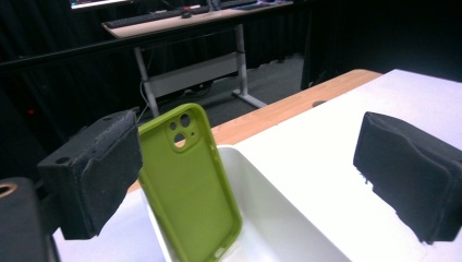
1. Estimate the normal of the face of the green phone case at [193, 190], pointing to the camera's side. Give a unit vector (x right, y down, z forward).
[0.69, 0.06, -0.72]
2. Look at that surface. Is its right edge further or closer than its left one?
further
